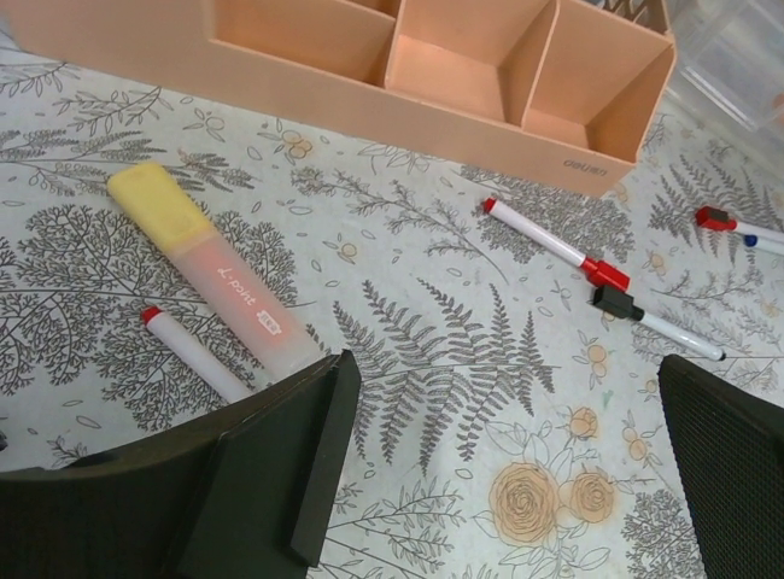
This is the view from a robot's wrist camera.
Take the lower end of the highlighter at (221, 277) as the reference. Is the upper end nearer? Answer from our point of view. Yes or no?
No
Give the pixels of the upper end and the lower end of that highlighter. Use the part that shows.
(123, 170) and (305, 369)
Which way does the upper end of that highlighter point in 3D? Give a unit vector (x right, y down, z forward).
(-0.65, -0.75, 0.08)
